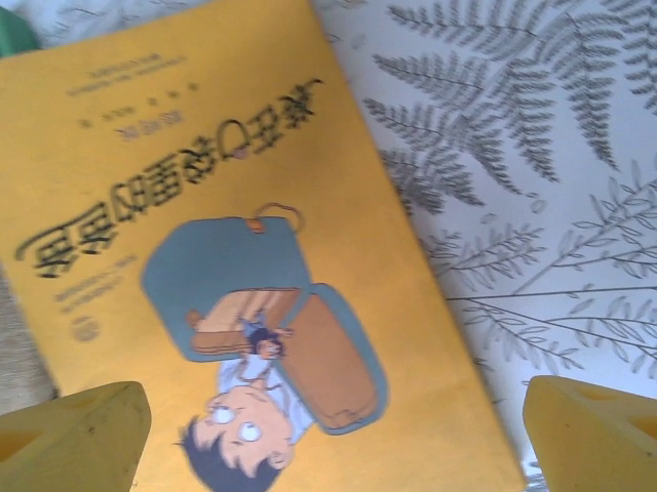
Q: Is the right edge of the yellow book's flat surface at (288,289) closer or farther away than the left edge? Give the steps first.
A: Normal (right, down, forward): x=-0.13, y=-0.06, z=-0.99
Result: closer
